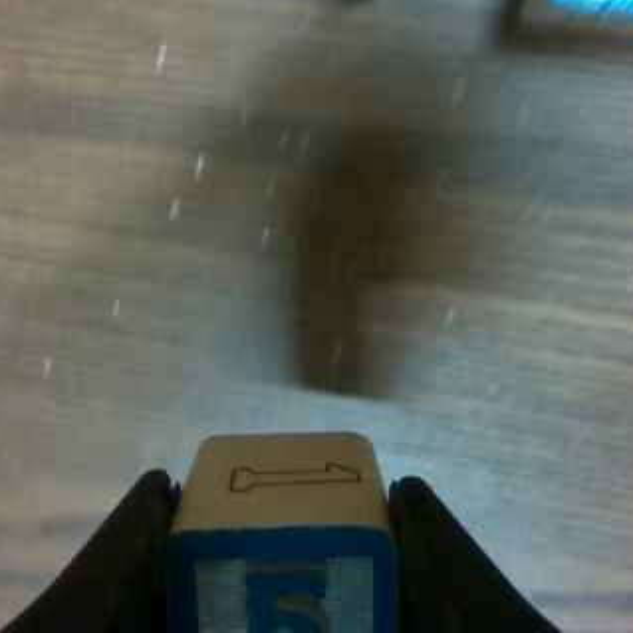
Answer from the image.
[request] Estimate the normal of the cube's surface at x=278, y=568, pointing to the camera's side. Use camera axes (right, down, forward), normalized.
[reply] x=0.00, y=0.18, z=-0.98
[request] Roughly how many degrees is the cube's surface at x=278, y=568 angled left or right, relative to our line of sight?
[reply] left by 4°
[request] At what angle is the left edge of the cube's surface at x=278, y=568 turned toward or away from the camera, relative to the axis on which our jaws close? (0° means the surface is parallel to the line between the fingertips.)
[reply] away from the camera by 1°
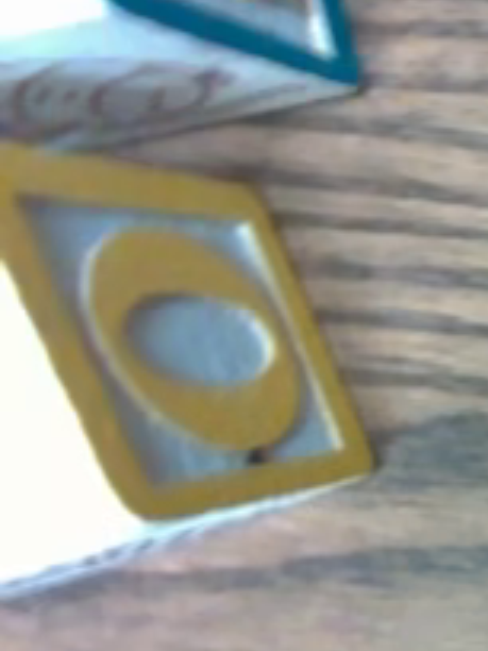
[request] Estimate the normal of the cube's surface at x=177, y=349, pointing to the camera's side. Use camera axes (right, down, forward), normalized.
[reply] x=0.72, y=-0.35, z=-0.60
